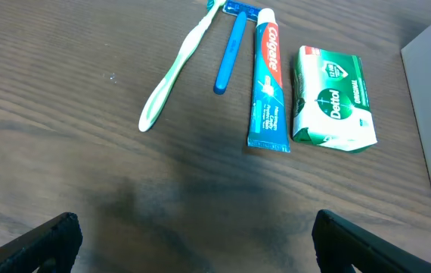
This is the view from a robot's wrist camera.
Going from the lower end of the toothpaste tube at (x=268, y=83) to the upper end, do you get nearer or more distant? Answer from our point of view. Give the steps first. Ends: upper (x=266, y=8); lower (x=268, y=152)
Axis, lower to upper (right, down, forward): [0.07, -0.93, 0.37]
Result: more distant
